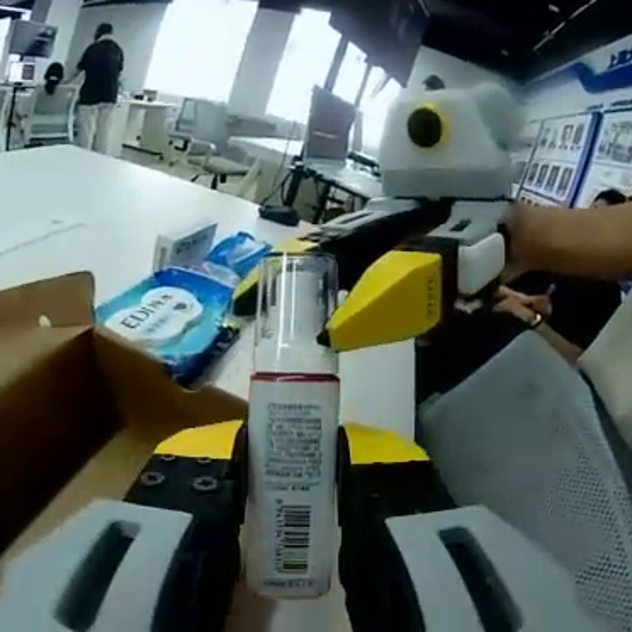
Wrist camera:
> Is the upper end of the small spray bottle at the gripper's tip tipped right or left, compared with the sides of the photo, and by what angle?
2° right
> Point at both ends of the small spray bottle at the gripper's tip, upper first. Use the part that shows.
(297, 254) and (287, 597)
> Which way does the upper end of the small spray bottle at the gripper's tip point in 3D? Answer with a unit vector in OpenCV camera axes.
(0.01, -0.97, 0.23)
